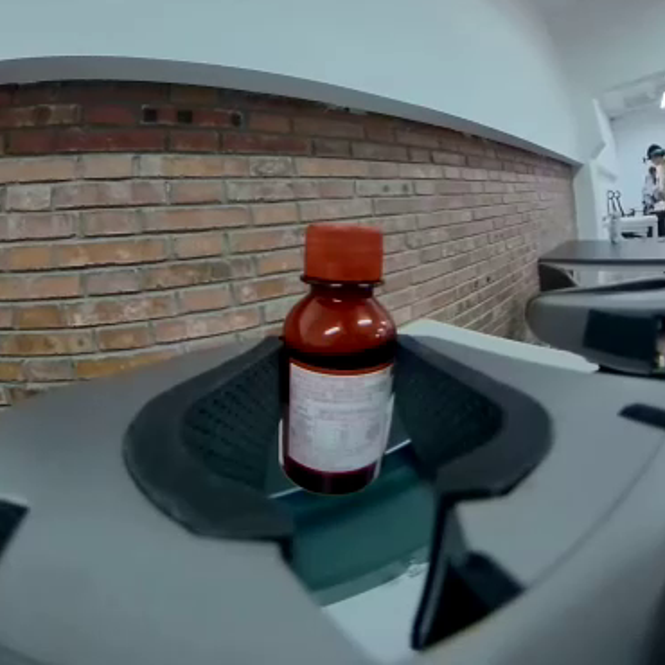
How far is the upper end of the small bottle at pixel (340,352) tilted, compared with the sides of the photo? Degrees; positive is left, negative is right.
-2
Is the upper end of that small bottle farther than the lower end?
No.
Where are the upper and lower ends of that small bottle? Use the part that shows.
(345,226) and (333,493)
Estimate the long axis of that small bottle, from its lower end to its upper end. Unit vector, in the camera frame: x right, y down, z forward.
[0.04, -0.98, -0.22]
